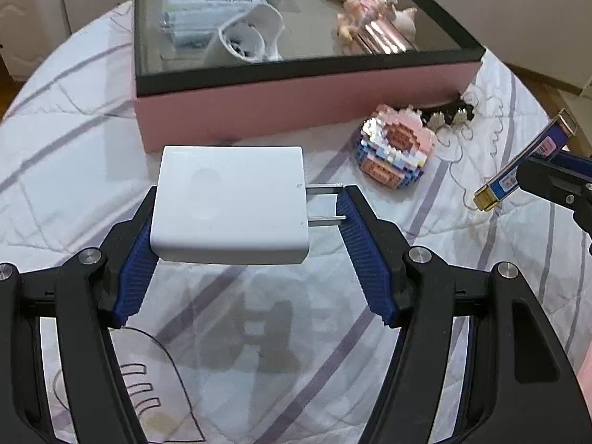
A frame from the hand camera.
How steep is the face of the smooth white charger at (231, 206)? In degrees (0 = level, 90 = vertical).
7 degrees.
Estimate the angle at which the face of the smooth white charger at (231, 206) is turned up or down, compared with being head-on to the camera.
21 degrees up.
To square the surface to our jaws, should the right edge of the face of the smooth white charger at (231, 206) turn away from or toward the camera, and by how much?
Turn it 1 degree toward the camera.
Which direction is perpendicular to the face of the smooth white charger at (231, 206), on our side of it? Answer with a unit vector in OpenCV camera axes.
x=0.16, y=-0.31, z=-0.94
